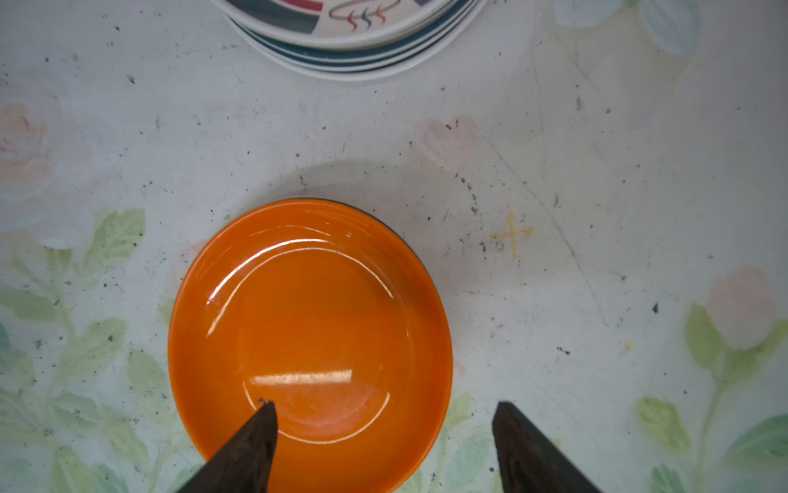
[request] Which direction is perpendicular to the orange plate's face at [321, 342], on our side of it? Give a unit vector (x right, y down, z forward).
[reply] (0.01, 0.04, -1.00)
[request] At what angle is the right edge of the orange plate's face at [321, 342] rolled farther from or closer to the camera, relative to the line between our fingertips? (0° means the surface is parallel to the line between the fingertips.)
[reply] 2° closer
